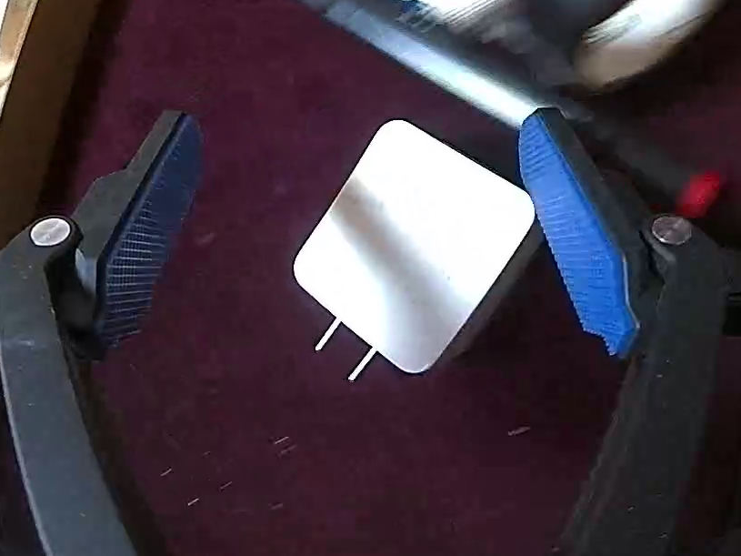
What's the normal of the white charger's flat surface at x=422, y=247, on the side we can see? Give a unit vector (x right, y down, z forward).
x=-0.46, y=0.04, z=-0.89
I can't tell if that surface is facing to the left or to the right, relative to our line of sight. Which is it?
left
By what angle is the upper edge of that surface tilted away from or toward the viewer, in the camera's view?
0 degrees
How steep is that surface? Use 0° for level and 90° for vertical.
1 degree
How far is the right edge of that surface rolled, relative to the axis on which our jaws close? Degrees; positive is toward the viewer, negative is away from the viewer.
29
